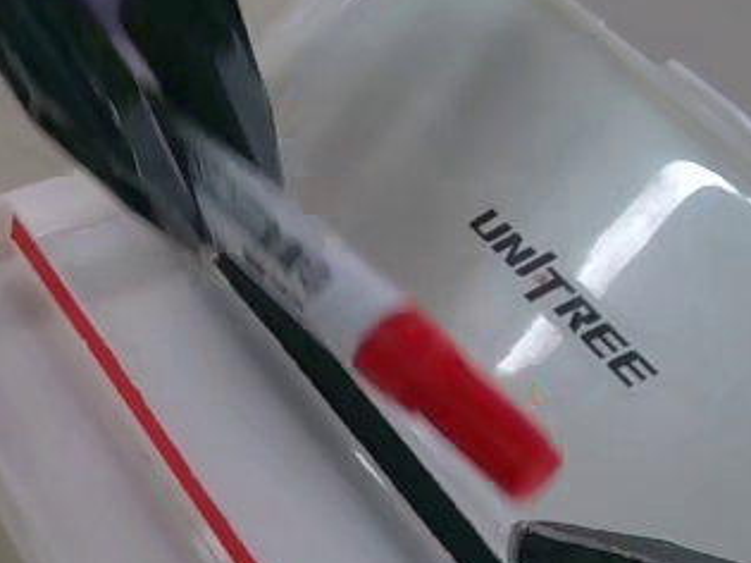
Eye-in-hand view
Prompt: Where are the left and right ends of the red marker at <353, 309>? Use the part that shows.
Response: <169, 138> and <543, 487>

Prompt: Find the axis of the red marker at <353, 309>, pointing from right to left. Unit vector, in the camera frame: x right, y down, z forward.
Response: x=-0.66, y=-0.60, z=0.45

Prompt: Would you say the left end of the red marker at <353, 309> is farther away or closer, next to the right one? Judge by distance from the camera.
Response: farther away

